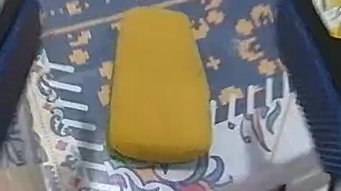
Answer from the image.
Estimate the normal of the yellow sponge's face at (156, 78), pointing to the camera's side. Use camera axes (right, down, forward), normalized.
[0.11, -0.36, -0.93]
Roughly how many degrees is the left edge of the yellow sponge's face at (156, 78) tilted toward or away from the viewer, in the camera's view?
toward by 5 degrees
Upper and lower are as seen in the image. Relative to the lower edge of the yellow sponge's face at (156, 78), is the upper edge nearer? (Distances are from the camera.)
no
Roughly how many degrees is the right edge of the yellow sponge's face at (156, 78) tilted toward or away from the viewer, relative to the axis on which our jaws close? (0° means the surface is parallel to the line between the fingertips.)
away by 5 degrees
